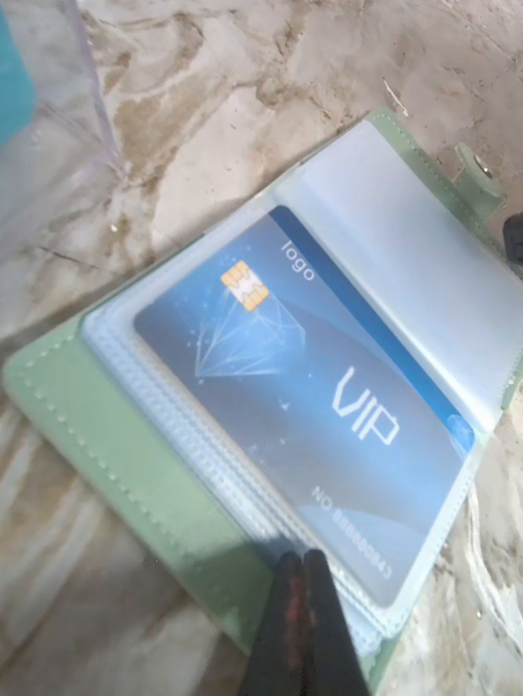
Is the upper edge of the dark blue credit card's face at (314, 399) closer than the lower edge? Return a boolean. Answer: False
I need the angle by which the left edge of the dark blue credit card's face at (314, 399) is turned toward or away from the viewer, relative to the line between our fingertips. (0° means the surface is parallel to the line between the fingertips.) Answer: 25 degrees toward
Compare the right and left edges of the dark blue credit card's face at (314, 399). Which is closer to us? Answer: Left
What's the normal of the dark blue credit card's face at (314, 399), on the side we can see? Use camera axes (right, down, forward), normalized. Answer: [0.35, -0.29, -0.89]
